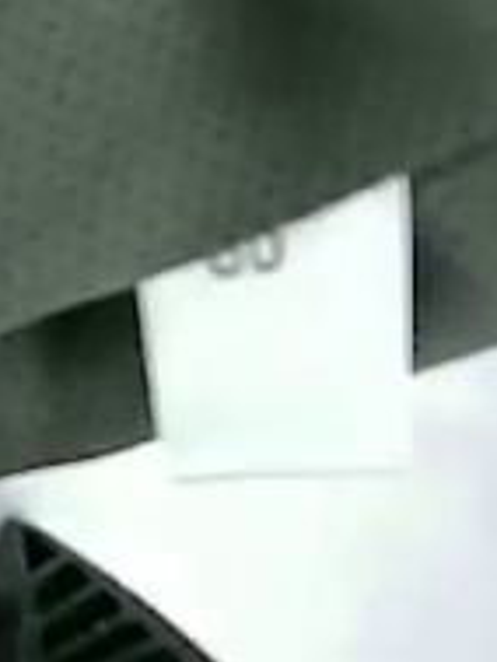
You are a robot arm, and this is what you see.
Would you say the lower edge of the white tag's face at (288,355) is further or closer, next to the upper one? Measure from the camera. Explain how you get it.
Normal (right, down, forward): [0.27, 0.38, -0.89]
Result: further
